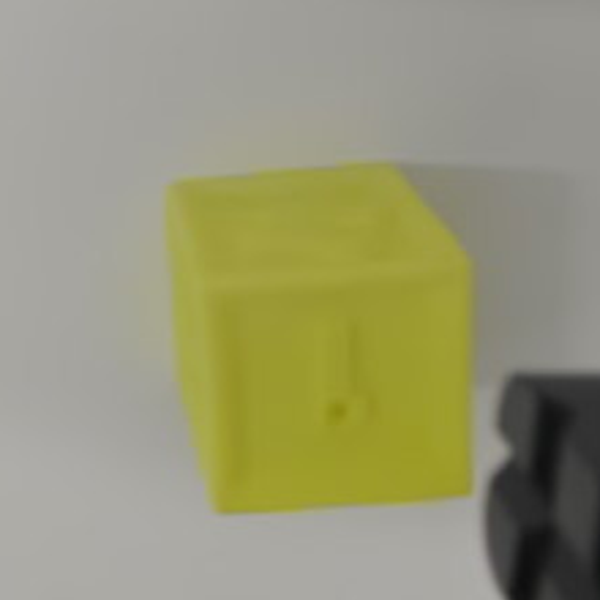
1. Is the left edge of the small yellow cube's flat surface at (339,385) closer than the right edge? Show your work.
Normal (right, down, forward): [0.25, 0.48, -0.84]
Result: yes
